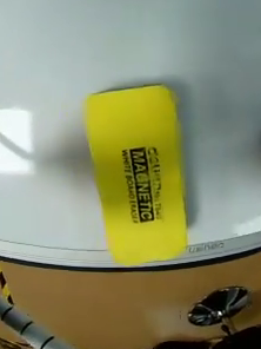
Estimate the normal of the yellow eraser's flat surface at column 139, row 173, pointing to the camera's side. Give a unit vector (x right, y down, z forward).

x=0.02, y=0.32, z=-0.95

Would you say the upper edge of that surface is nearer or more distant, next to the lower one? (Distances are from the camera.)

nearer

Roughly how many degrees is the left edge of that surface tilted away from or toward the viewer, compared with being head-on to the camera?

toward by 4 degrees

